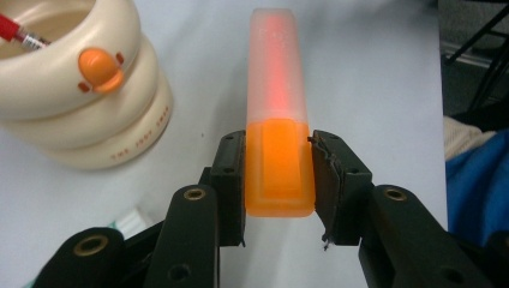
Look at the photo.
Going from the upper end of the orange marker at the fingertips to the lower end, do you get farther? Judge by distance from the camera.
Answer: No.
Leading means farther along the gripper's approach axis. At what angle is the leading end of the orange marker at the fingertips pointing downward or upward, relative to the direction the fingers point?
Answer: Upward by 46°.
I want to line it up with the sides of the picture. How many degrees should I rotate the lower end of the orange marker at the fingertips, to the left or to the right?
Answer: Turn it to the left by 2°.
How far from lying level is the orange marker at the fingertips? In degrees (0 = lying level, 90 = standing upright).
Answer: 1°.
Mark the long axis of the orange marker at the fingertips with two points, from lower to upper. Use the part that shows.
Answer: (281, 217) and (272, 8)
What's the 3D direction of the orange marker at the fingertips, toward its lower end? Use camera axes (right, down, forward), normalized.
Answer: (0.00, 0.89, -0.45)
